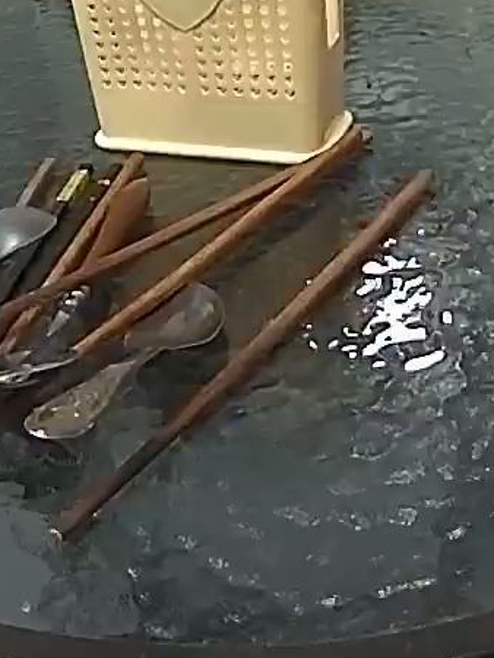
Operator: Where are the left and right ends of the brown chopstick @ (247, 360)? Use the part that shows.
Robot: (54, 535) and (432, 173)
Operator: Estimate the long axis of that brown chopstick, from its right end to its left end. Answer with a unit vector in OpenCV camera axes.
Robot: x=-0.59, y=0.55, z=-0.59
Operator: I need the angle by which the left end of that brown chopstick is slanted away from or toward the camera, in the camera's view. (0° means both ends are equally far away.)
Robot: 38 degrees toward
